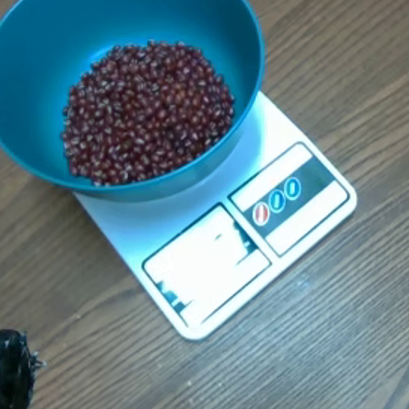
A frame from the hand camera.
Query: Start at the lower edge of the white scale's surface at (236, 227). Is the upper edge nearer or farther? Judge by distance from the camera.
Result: farther
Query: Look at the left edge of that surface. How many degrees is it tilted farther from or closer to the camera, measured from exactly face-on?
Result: 2° farther
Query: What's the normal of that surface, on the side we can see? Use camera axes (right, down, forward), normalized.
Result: x=-0.09, y=-0.29, z=-0.95
